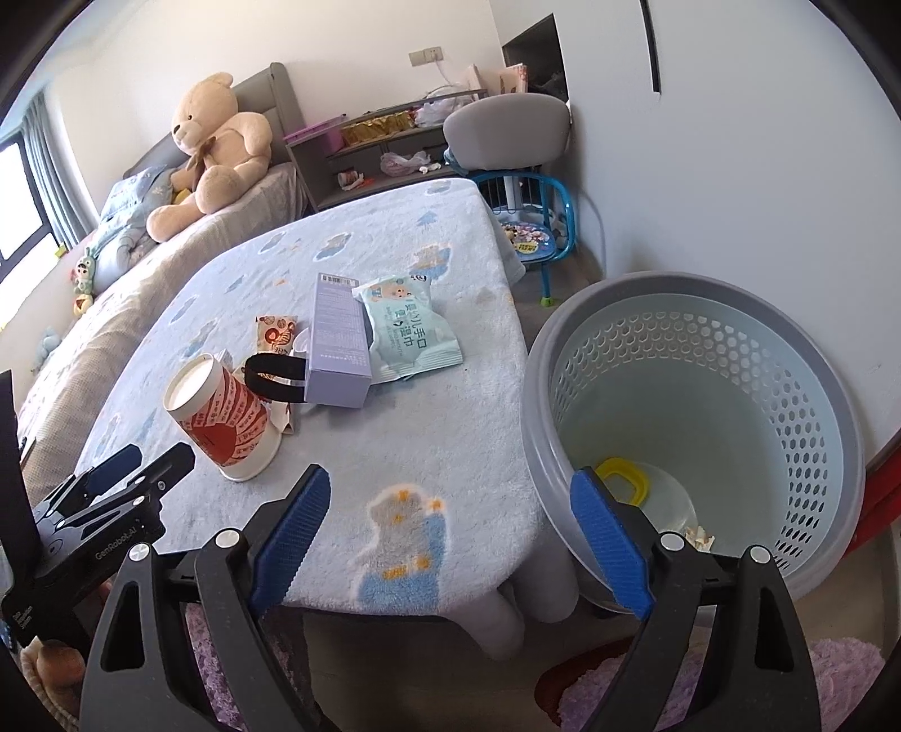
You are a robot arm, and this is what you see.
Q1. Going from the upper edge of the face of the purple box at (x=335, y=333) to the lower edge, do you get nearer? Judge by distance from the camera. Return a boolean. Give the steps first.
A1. Normal (right, down, forward): x=0.39, y=-0.75, z=-0.53
Result: true

